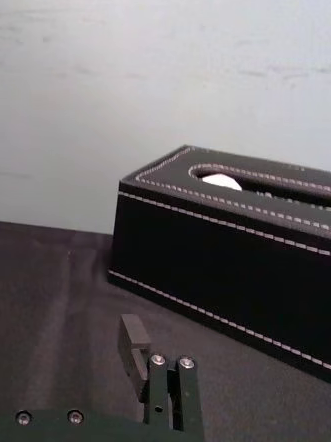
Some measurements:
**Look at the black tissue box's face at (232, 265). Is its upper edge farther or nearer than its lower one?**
Nearer

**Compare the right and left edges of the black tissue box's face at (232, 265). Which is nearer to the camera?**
Right

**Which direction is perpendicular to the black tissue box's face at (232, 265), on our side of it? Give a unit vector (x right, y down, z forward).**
[-0.39, 0.38, -0.84]

